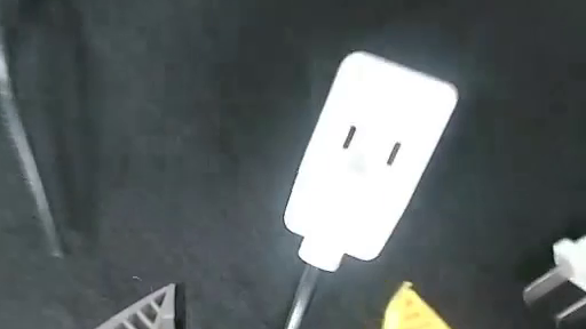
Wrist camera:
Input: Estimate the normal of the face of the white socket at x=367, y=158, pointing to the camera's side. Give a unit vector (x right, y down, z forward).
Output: (-0.08, 0.22, -0.97)
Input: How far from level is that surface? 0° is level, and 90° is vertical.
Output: 6 deg
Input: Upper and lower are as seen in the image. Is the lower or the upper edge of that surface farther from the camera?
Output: lower
